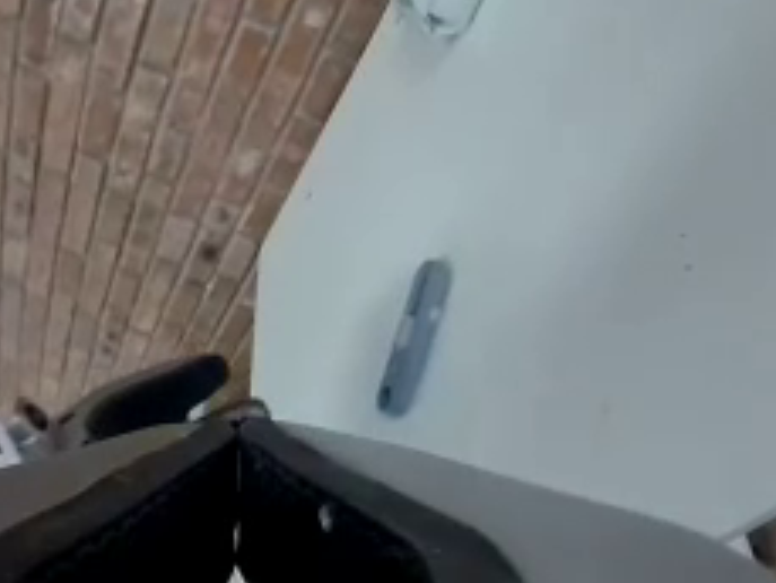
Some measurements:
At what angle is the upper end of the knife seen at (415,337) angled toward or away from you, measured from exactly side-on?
toward by 6°
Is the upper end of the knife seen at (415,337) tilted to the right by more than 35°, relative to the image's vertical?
no
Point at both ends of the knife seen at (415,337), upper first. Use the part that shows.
(439,258) and (388,416)
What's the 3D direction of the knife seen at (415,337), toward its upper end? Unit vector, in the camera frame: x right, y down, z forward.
(0.30, -0.95, -0.04)
